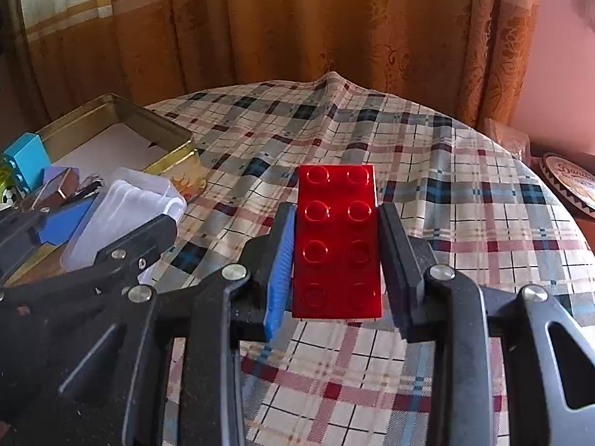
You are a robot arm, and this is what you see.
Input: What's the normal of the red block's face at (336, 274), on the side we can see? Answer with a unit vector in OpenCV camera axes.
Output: [-0.18, -0.15, -0.97]
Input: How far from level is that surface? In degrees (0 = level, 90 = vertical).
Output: 32°
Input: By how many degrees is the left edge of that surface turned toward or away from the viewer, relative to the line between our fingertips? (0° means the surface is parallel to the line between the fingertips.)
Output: 4° away
